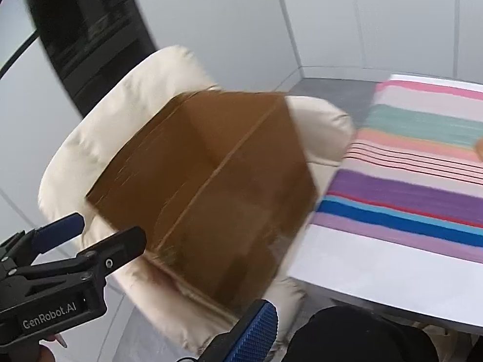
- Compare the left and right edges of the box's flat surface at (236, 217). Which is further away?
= the right edge
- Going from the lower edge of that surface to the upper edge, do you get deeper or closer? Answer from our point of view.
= closer
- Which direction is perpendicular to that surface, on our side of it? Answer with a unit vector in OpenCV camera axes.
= x=0.70, y=0.20, z=-0.69
